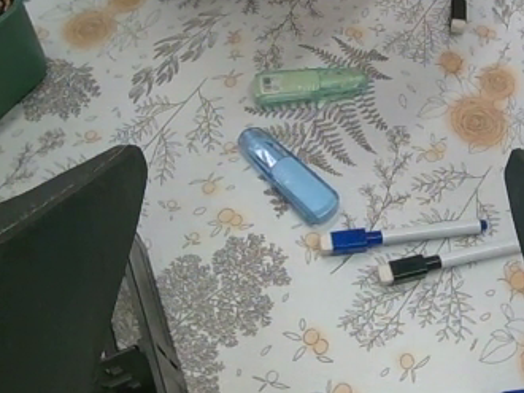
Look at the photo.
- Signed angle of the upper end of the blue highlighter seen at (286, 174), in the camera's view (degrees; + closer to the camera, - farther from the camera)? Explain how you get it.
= Ends: upper (243, 131); lower (330, 218)
Axis, lower to upper (right, down, forward): [-0.63, -0.66, 0.40]
Result: -23
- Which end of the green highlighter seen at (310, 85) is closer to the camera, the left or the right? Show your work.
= Ends: right (367, 81); left (252, 89)
Axis, left to right (right, down, forward): [0.99, -0.10, 0.09]
Result: the left end
